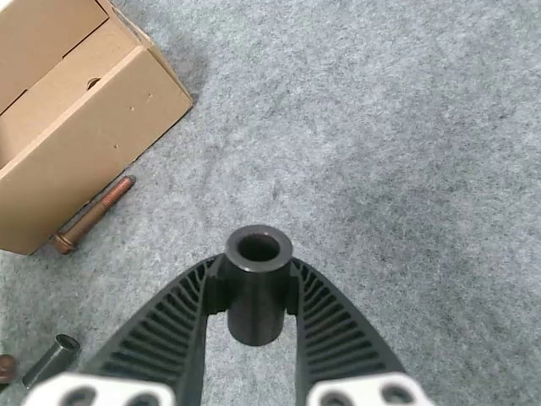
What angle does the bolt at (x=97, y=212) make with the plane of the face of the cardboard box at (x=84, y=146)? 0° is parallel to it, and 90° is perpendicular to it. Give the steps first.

Ends: left (x=57, y=251); right (x=133, y=176)
Axis, right to left (right, down, forward): x=-0.67, y=0.73, z=-0.15
Other normal: x=0.57, y=0.64, z=-0.51
Result: 10 deg

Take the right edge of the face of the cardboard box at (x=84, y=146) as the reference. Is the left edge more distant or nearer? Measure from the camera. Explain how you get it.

Normal (right, down, forward): x=0.57, y=0.64, z=-0.51
Result: Nearer

